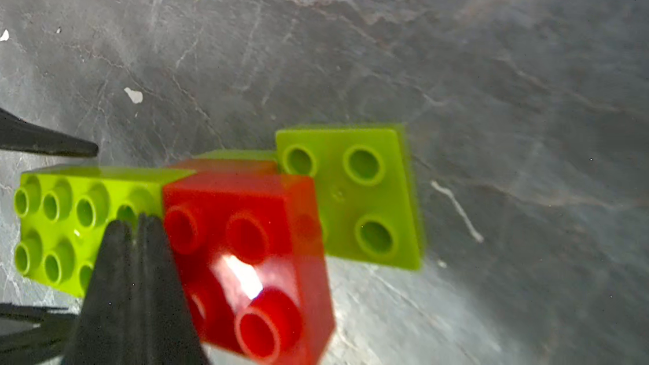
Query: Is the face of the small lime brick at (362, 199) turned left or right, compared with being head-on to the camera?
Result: Left
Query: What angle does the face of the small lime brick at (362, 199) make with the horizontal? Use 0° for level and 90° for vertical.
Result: 7°
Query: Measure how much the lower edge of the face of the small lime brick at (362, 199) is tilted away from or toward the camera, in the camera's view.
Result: Away from the camera by 8°
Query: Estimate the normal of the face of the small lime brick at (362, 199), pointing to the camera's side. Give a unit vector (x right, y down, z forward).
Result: [-0.21, 0.11, -0.97]
